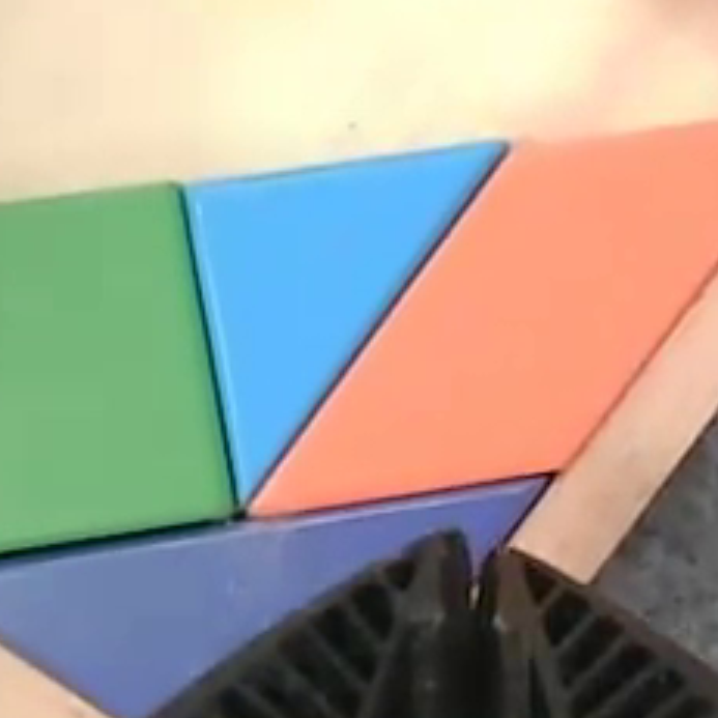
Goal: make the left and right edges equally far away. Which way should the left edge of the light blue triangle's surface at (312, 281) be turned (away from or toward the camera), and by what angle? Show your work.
Normal (right, down, forward): (-0.04, 0.04, -1.00)
Result: turn it 4° toward the camera
